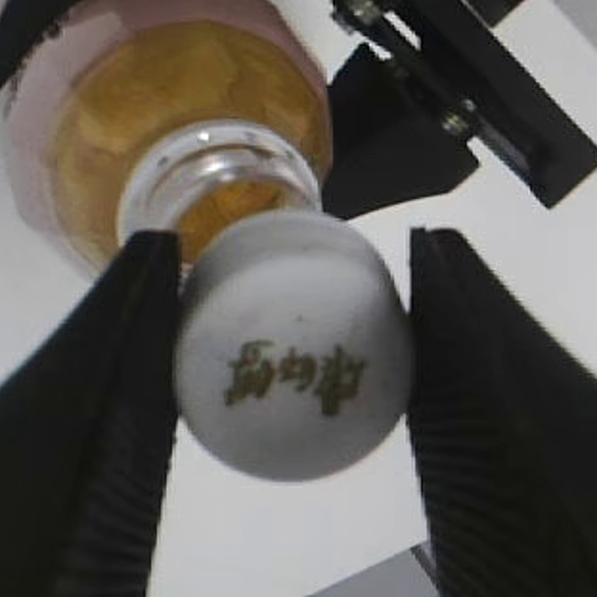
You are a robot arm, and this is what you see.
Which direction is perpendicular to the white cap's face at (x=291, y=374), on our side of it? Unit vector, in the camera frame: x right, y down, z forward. x=0.10, y=0.38, z=-0.92
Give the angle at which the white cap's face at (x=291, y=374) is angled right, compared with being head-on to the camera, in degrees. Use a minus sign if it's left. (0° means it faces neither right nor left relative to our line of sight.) 6
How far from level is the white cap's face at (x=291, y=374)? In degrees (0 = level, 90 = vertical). 23°
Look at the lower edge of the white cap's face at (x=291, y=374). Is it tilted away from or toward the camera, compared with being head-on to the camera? away
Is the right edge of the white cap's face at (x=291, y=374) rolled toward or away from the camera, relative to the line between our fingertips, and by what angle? away by 5°
